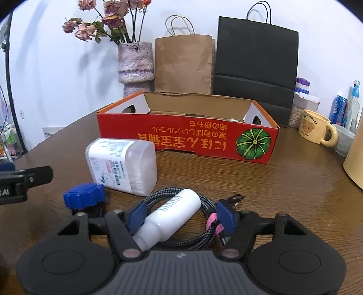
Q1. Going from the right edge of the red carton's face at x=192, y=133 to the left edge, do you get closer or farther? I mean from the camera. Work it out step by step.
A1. Normal (right, down, forward): (-0.19, 0.51, -0.84)
Result: farther

